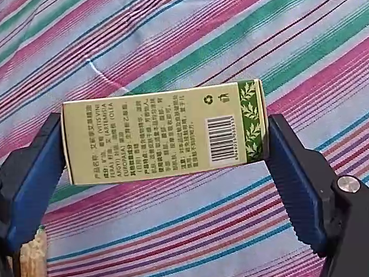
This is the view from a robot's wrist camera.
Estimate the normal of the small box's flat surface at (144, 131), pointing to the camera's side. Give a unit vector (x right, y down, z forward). (0.11, 0.04, -0.99)
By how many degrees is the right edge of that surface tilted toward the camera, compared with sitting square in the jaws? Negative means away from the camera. -3
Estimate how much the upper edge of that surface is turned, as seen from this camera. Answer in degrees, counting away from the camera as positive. -1
